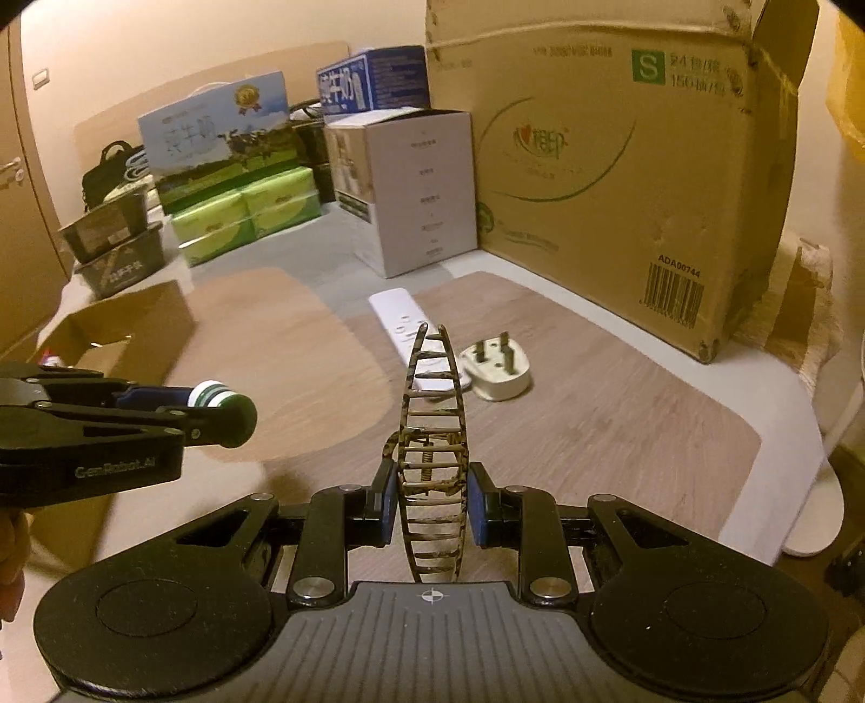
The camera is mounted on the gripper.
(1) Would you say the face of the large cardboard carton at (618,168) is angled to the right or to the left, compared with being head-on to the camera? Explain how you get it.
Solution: Normal (right, down, forward): x=-0.82, y=0.42, z=-0.40
Result: to the left
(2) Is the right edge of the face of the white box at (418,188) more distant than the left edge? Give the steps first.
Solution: Normal (right, down, forward): x=0.51, y=0.48, z=-0.71
Result: yep
